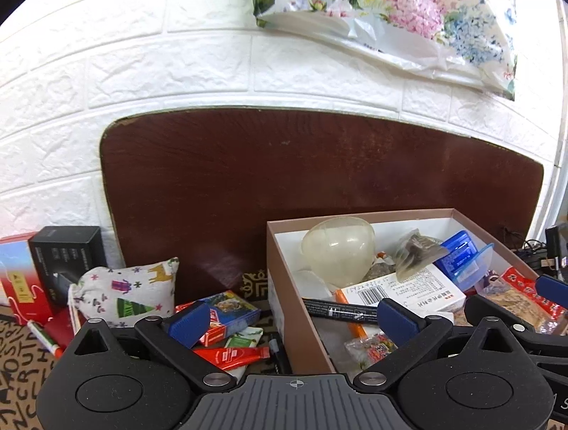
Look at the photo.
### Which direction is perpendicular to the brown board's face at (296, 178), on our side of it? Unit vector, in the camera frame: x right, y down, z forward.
(0.21, 0.39, -0.90)

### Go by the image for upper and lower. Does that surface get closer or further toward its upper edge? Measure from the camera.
closer

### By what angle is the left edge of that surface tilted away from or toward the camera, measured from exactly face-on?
15 deg toward

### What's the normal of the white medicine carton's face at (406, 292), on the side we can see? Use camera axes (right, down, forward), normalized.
(-0.11, -0.91, -0.40)

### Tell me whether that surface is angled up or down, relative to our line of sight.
up

